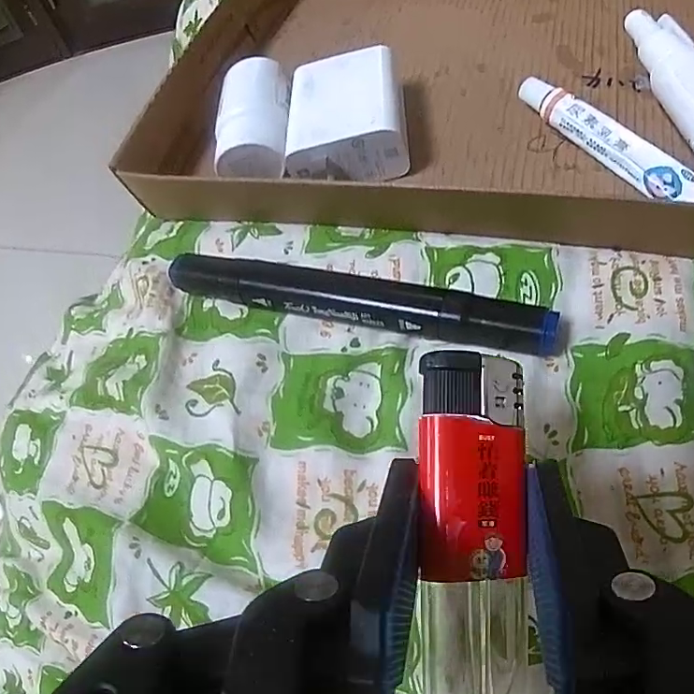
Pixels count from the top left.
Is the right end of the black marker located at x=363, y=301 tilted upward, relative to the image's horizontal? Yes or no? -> No.
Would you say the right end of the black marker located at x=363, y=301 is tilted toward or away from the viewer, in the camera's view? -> Toward the viewer.
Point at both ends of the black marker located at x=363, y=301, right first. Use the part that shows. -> x=559, y=335 and x=169, y=267
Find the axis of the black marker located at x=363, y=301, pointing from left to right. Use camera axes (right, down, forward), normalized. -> x=0.91, y=0.18, z=-0.37
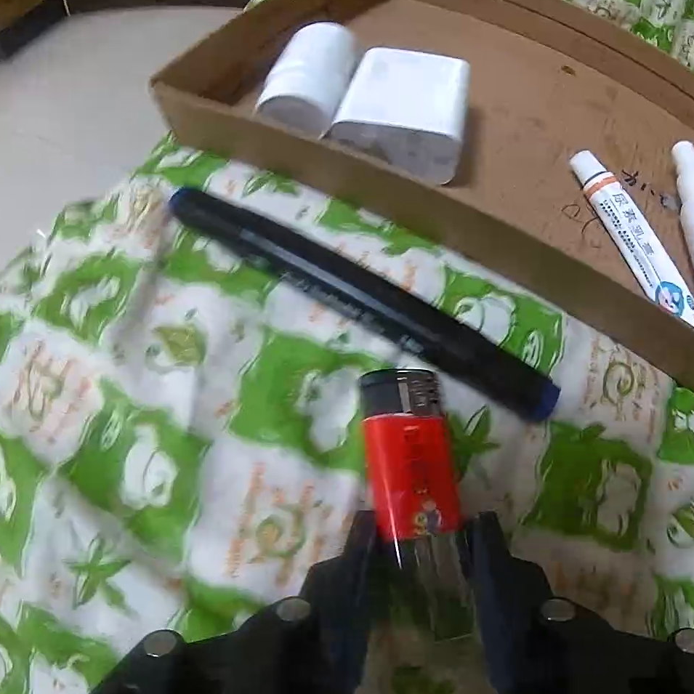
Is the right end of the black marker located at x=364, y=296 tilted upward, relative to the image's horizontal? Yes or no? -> No.
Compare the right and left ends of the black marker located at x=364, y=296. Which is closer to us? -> The right end.
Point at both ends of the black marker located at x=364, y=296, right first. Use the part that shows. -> x=553, y=409 and x=172, y=195
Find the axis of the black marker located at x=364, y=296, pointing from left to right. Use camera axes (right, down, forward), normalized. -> x=0.84, y=0.50, z=-0.21
